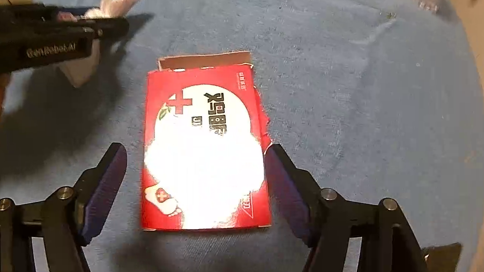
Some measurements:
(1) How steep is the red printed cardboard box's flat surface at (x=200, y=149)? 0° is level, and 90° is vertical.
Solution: 4 degrees
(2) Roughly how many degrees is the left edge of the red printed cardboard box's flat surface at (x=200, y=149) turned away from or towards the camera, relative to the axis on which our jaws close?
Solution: away from the camera by 8 degrees
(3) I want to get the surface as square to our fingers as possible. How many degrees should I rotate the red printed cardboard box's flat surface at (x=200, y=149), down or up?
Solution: turn it down by 42 degrees
